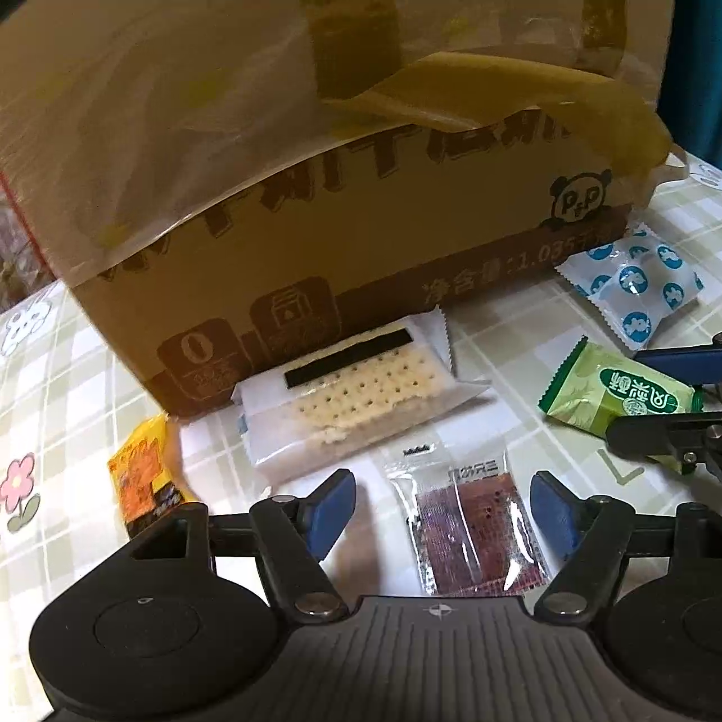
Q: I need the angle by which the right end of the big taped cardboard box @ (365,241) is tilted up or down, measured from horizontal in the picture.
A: 20° up
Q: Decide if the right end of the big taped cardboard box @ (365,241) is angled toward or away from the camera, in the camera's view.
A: Away from the camera
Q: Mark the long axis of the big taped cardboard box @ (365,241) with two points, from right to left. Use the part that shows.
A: (649,170) and (101,364)
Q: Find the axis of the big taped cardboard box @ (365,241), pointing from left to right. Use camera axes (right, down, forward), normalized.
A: x=0.91, y=-0.39, z=0.10
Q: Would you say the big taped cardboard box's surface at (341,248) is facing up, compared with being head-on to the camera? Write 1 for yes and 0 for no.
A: 0
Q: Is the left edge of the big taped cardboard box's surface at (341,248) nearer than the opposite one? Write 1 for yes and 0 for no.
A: 1
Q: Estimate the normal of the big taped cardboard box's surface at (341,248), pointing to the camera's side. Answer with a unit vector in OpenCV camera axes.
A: x=0.36, y=0.67, z=-0.65
